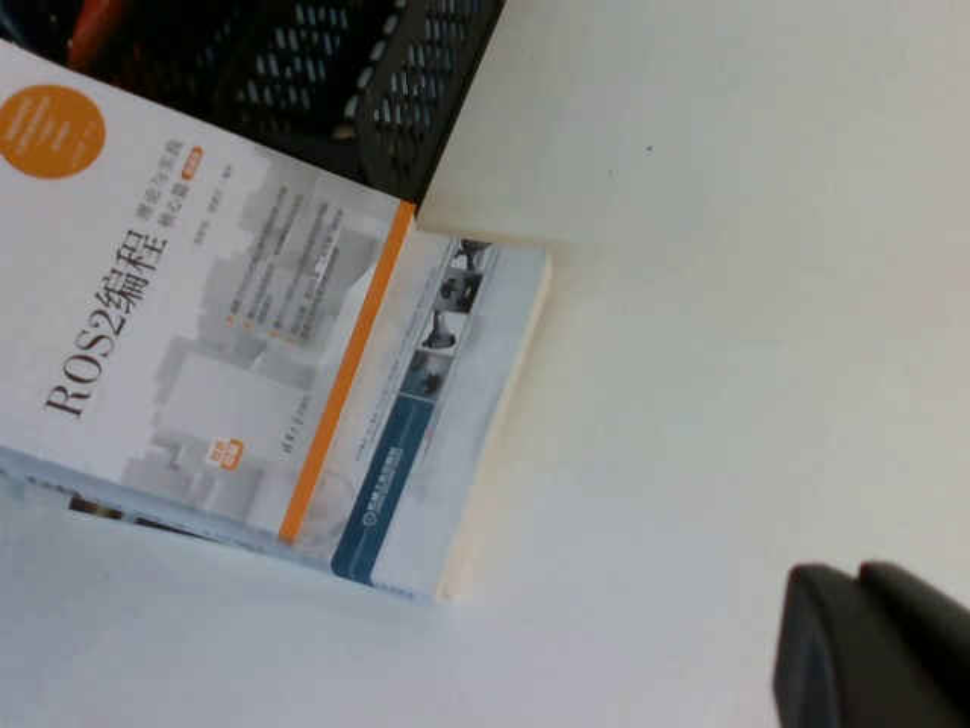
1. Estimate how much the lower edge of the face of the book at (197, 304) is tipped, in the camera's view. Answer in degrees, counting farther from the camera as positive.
-10
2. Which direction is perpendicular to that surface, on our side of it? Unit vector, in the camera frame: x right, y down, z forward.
x=0.39, y=-0.12, z=-0.92
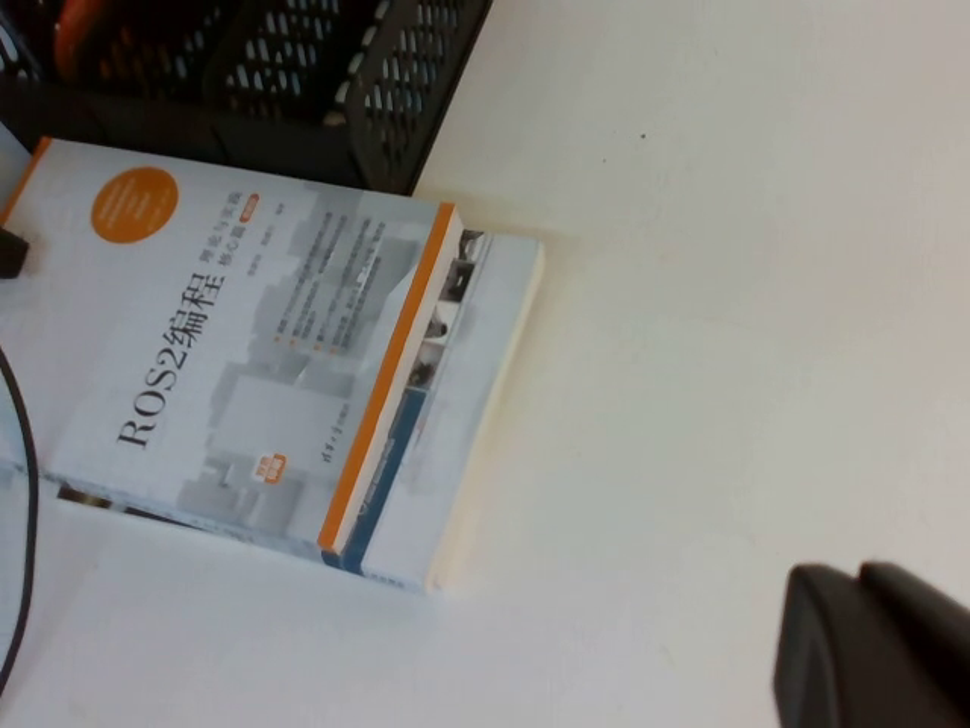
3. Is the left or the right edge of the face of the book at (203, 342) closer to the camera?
Right
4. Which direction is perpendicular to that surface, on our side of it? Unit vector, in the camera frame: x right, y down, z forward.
x=-0.14, y=-0.39, z=-0.91
